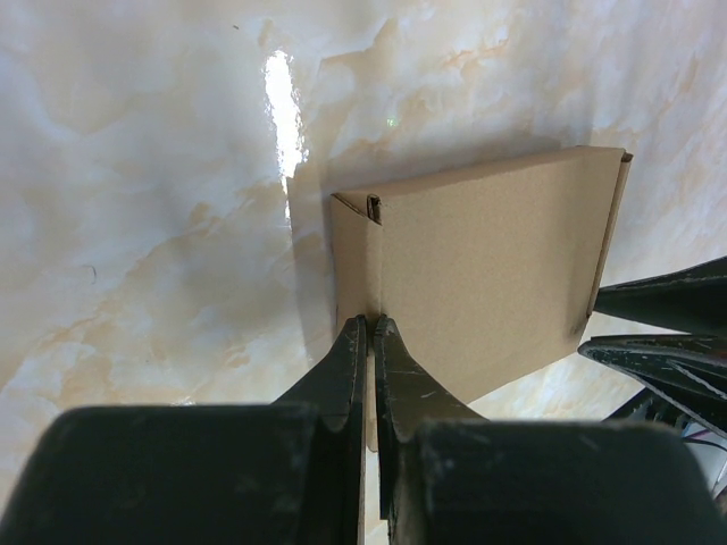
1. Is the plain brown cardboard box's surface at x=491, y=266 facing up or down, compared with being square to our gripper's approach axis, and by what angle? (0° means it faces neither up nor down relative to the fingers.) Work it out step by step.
Normal (right, down, forward): (0.51, 0.37, -0.78)
Fingers: (0.02, -0.76, 0.65)
Result: 24° up
